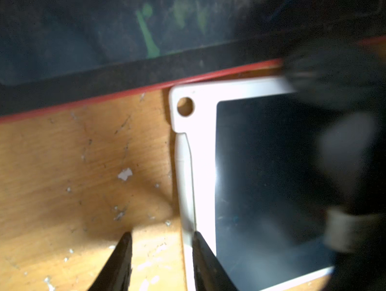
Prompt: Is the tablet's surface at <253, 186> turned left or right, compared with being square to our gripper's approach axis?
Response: right

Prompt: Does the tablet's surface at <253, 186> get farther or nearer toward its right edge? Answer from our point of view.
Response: farther

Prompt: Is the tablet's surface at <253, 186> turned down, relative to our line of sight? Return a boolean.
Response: true

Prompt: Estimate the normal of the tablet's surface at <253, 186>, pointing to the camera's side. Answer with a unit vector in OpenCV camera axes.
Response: (0.36, 0.32, -0.88)

